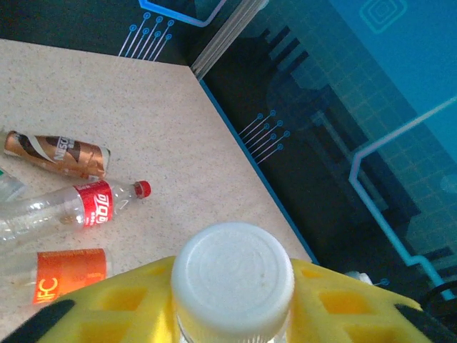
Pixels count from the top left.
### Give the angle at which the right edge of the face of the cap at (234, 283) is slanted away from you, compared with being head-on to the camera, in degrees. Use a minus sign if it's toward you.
3

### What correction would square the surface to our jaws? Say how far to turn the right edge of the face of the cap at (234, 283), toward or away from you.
turn it 2° toward me

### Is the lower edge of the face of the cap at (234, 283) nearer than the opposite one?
yes

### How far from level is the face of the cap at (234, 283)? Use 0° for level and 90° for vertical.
38°

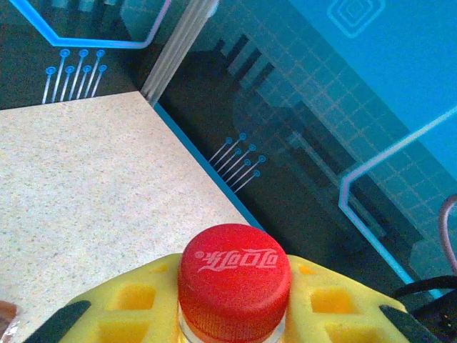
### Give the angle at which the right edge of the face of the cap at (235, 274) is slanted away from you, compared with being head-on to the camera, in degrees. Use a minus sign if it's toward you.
4

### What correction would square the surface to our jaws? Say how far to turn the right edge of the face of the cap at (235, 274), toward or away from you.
turn it 3° toward me

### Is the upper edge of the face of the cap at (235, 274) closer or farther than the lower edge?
farther

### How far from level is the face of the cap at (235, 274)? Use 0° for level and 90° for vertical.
35°

